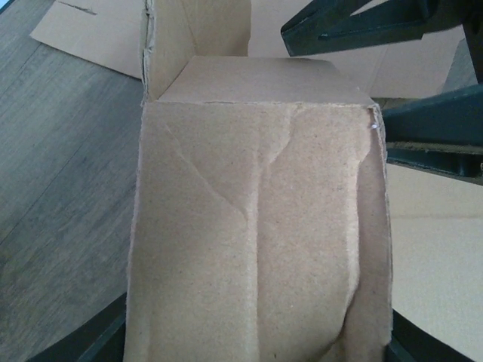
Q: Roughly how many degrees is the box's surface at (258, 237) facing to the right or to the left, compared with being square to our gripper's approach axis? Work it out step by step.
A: Normal (right, down, forward): [-0.01, -0.18, -0.98]
Fingers: [0.01, -0.41, 0.91]
Result: Right by 1°.
